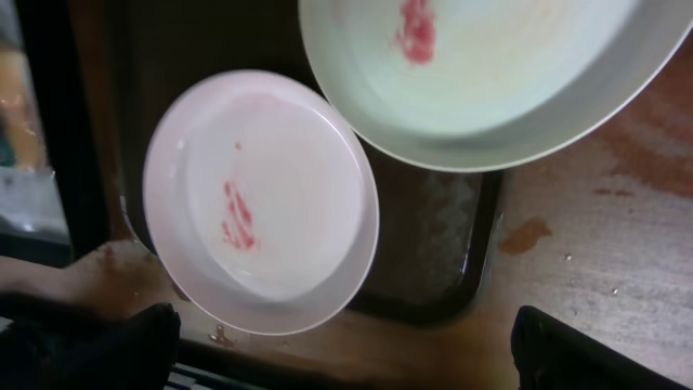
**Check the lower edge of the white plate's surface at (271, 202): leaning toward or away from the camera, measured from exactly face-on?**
Away from the camera

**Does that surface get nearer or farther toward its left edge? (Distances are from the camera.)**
Farther

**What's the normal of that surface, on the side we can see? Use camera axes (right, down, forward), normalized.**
[-0.29, 0.23, -0.93]

